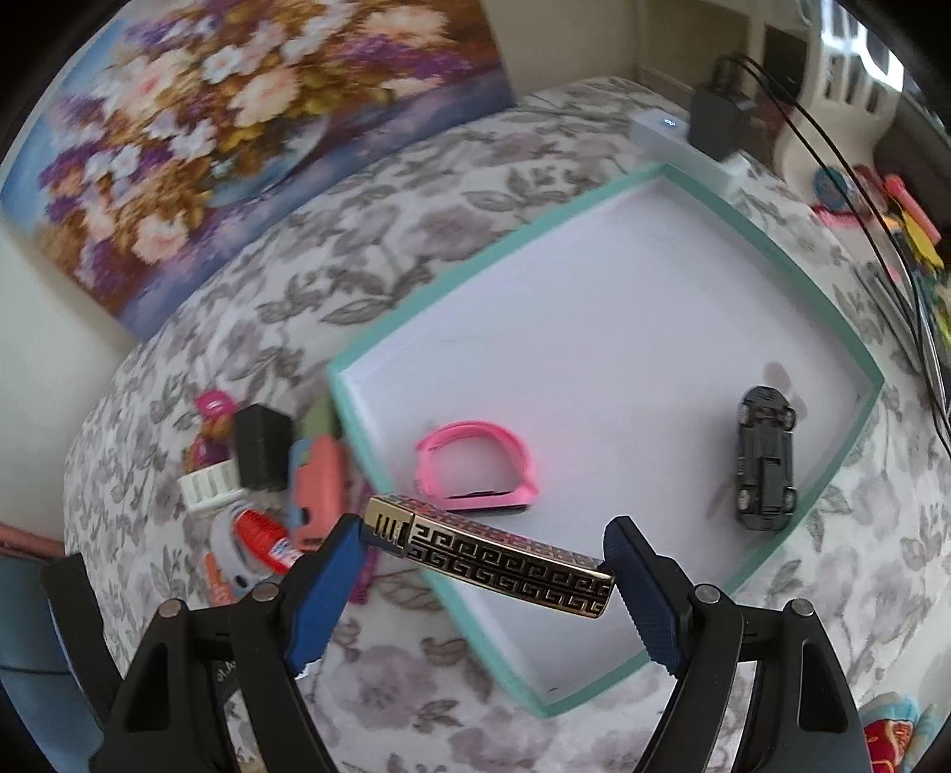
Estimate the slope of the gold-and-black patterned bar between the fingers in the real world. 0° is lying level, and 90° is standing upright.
10°
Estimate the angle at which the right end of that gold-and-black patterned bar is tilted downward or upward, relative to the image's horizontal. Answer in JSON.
{"direction": "down", "degrees": 19}
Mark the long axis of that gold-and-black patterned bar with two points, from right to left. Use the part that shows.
(610,594) and (365,509)
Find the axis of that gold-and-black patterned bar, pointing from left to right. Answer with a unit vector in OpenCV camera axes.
(0.94, 0.30, -0.18)
